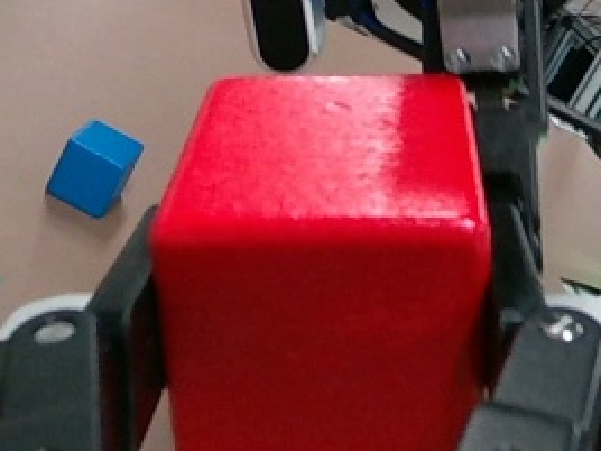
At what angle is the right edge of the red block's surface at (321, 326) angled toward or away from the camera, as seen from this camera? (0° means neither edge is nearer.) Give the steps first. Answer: Normal (right, down, forward): x=-0.08, y=0.56, z=-0.82
Result: 4 deg toward the camera.
